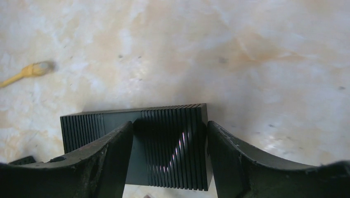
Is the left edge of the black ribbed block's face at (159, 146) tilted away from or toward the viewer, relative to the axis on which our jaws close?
away from the viewer

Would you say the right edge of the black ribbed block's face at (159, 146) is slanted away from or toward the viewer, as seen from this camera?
toward the viewer

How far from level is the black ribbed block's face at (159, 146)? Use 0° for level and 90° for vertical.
1°

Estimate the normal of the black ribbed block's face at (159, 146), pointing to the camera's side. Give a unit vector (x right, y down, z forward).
x=-0.30, y=0.04, z=-0.95

